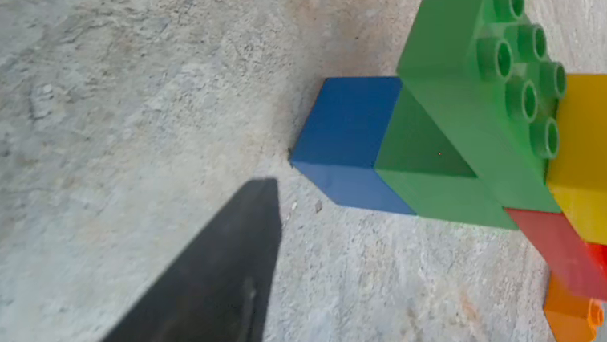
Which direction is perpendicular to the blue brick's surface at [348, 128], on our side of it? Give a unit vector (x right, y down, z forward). [-0.62, -0.40, -0.67]
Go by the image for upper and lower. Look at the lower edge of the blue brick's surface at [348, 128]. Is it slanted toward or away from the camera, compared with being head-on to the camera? toward the camera
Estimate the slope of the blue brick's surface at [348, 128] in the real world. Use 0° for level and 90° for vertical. 90 degrees
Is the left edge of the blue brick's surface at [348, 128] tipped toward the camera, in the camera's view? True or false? false
